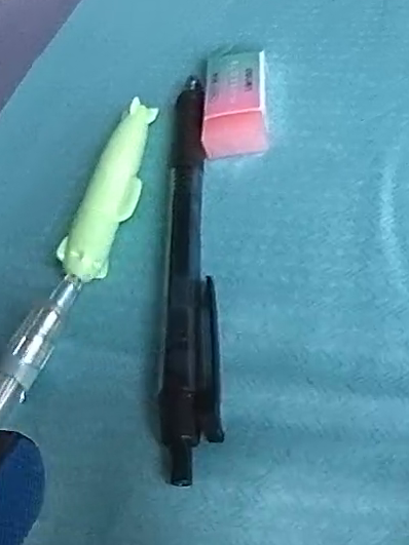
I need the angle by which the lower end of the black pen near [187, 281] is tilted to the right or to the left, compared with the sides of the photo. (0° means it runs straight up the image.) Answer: right by 1°
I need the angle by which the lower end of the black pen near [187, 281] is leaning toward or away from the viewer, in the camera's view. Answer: toward by 37°
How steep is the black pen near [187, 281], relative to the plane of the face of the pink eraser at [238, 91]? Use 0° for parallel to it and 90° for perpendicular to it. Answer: 1°
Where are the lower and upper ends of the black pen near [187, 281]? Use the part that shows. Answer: [195, 484] and [188, 77]
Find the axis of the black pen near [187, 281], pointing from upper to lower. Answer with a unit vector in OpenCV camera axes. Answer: x=0.03, y=0.83, z=-0.55
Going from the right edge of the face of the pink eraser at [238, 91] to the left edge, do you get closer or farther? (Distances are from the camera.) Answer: farther
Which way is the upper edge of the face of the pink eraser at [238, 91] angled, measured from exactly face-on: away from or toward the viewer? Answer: away
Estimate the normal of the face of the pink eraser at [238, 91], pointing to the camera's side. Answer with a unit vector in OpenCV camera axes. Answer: x=-0.28, y=-0.52, z=-0.81
